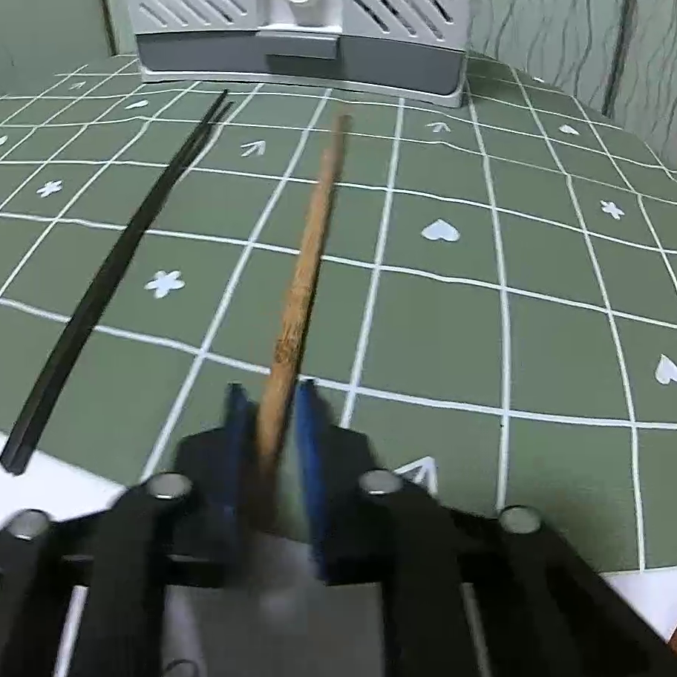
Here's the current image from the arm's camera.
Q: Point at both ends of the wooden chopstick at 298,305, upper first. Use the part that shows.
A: 339,112 and 253,496
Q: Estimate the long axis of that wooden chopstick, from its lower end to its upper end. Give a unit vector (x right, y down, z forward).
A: (0.12, -0.80, 0.59)
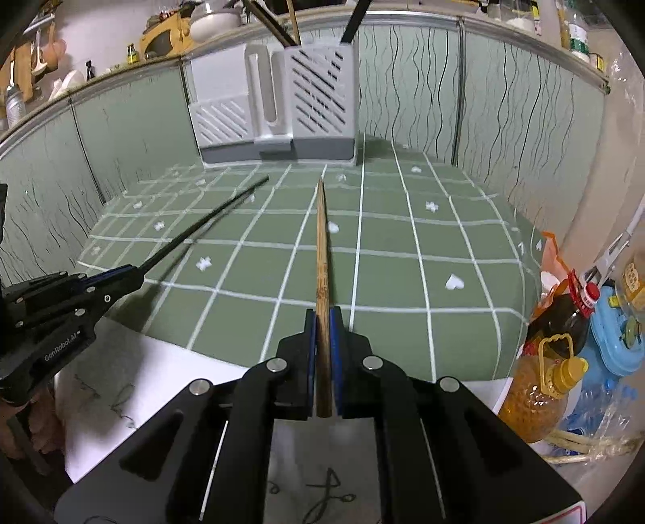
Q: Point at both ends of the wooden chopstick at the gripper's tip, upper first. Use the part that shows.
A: 321,179 and 325,417
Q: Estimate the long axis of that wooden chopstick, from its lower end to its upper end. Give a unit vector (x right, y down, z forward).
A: (-0.01, -0.64, 0.77)
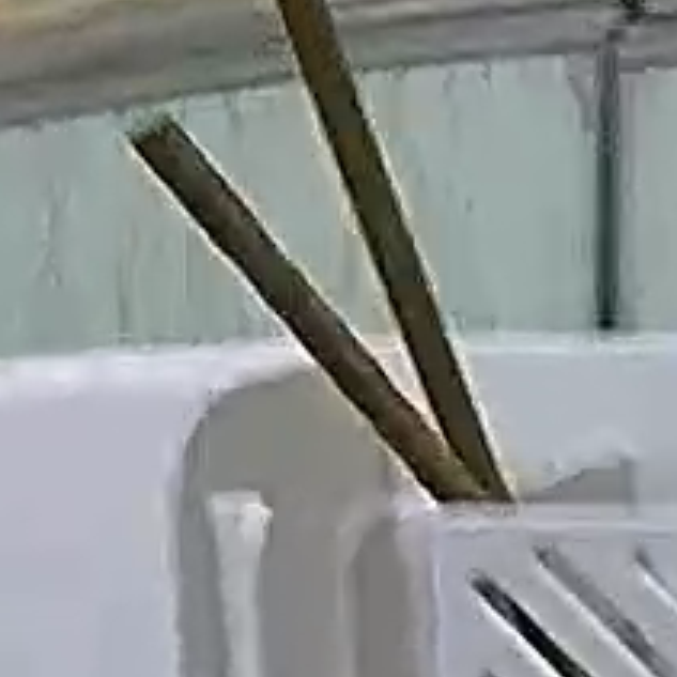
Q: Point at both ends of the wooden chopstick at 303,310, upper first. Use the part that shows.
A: 141,118 and 466,504
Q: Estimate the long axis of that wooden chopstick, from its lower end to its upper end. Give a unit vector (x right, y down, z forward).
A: (-0.63, -0.76, -0.13)
